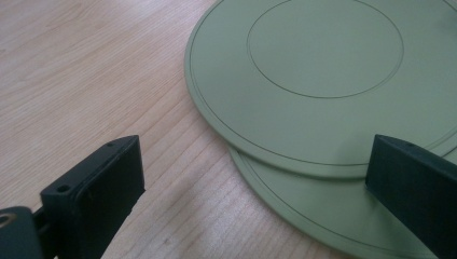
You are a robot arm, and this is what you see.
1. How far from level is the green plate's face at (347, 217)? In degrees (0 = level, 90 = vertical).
4°
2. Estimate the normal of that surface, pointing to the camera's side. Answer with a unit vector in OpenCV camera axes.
[-0.09, -0.43, -0.90]
